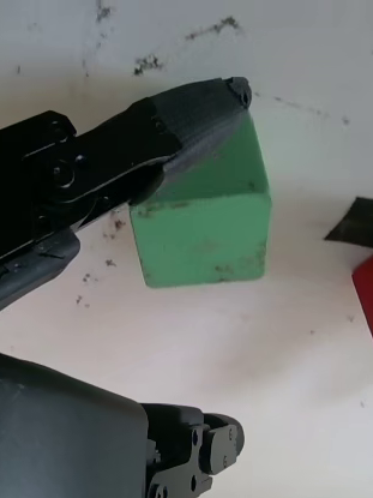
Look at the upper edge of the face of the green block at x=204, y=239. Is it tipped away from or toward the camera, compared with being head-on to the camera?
toward the camera

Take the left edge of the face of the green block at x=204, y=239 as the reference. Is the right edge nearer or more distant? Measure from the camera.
more distant

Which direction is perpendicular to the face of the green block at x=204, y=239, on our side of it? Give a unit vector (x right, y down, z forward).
(0.07, 0.74, -0.67)

